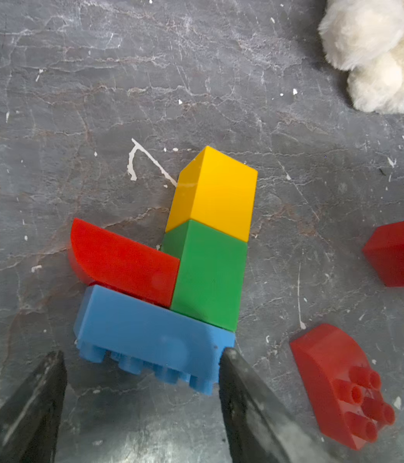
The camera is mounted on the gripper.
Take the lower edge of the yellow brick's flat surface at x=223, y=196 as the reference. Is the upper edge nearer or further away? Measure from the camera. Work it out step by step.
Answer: Normal (right, down, forward): [0.49, -0.20, -0.85]
Result: Further away
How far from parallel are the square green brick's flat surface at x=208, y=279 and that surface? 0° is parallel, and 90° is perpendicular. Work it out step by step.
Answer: Normal (right, down, forward): [0.49, -0.22, -0.84]
Other normal: [0.49, -0.20, -0.85]
Result: 1 degree
